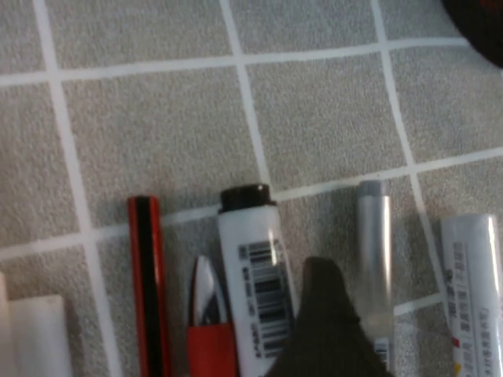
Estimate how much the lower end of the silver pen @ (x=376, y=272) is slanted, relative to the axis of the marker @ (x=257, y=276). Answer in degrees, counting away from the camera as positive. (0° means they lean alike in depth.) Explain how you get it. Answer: Ends: lower (x=379, y=370); upper (x=373, y=180)
Axis, upper to lower (right, down, forward): [-0.01, 0.99, -0.16]
Other ends: lower (x=267, y=375); upper (x=247, y=185)
Other axis, upper to lower: [0.11, 0.98, -0.14]
Result: -3
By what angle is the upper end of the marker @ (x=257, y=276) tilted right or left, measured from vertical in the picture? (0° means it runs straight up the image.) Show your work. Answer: Ends: upper (x=247, y=185); lower (x=267, y=375)
Result: 6° left
